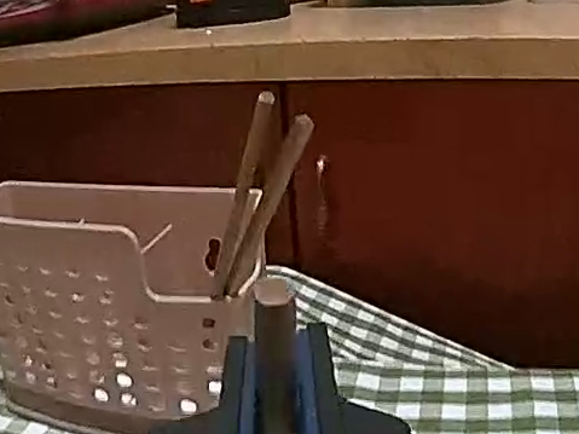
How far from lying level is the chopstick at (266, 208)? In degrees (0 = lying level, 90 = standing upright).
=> 55°.
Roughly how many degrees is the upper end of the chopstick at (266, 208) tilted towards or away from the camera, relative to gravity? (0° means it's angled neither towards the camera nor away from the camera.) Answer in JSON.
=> {"direction": "towards", "degrees": 30}
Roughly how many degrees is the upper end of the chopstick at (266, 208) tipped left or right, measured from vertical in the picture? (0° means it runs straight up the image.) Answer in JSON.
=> {"direction": "right", "degrees": 24}
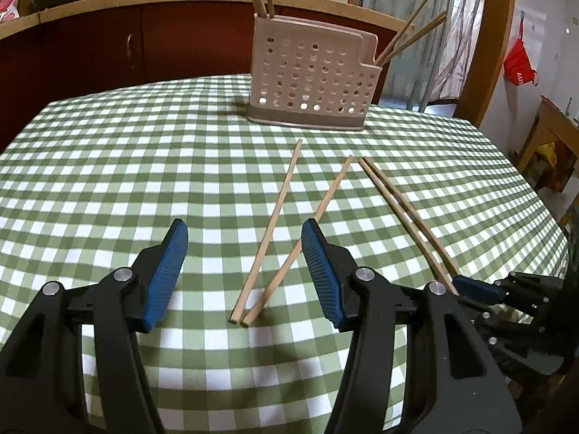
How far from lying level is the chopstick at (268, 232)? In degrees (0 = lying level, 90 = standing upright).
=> 1°.
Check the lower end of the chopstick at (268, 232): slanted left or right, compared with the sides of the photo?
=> Left.
